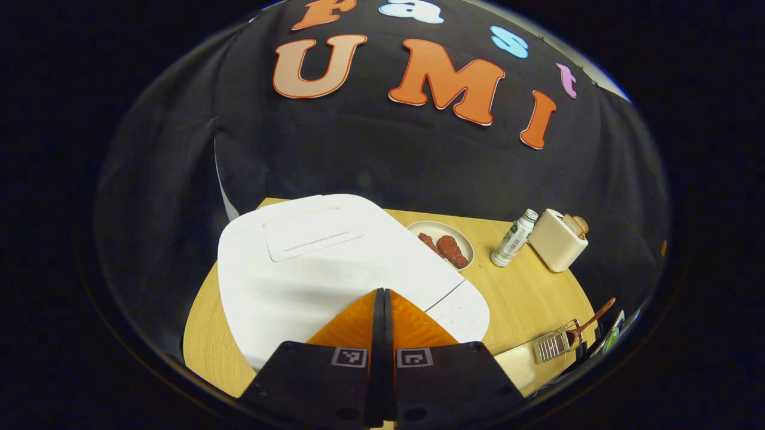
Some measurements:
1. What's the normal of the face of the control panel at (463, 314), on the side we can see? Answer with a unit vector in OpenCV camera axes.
x=0.06, y=-0.83, z=-0.56
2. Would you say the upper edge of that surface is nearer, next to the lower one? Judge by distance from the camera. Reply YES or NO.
NO
